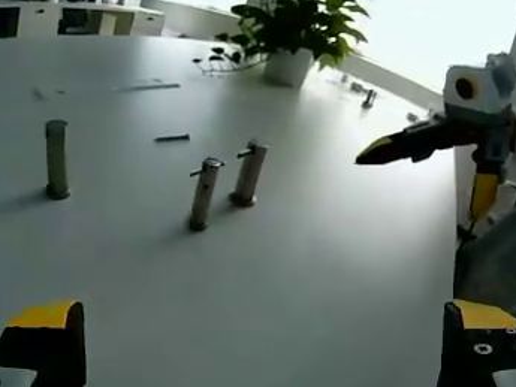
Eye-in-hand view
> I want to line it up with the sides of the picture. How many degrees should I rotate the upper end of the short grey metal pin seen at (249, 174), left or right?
turn it 15 deg left
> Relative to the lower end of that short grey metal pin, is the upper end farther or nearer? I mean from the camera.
nearer
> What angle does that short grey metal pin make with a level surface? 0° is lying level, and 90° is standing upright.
88 deg
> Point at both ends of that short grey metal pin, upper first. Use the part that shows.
(258, 141) and (240, 206)
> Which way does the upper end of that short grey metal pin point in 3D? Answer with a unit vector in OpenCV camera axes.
x=0.25, y=-0.82, z=-0.52
